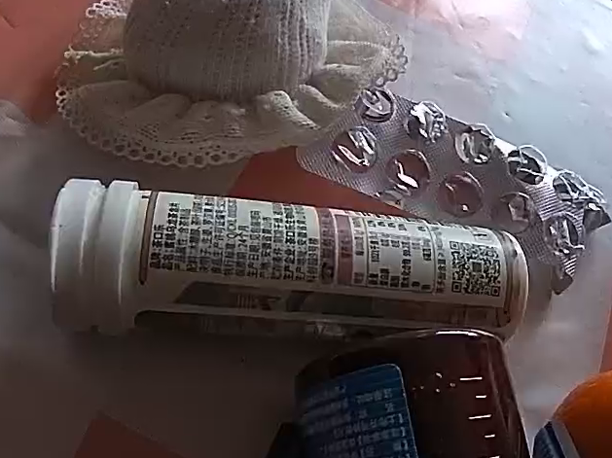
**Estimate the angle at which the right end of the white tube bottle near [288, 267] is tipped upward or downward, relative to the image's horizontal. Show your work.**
Ends: right [529, 289]; left [49, 247]
Result: 5° downward

